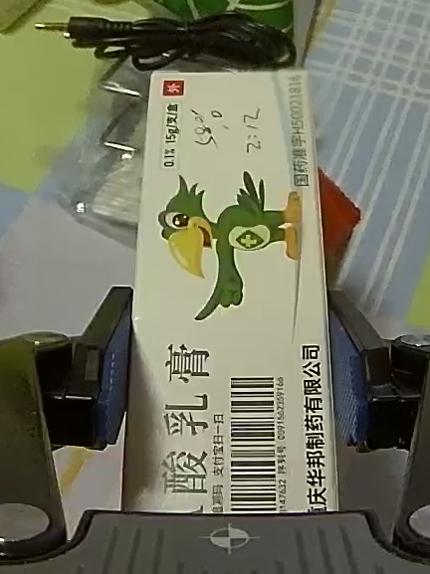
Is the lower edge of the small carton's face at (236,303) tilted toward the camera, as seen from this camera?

Yep

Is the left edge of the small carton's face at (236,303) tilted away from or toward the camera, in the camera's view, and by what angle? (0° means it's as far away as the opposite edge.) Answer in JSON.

{"direction": "none", "degrees": 0}

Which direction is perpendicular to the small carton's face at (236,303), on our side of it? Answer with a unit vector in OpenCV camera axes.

x=-0.03, y=-0.42, z=-0.91

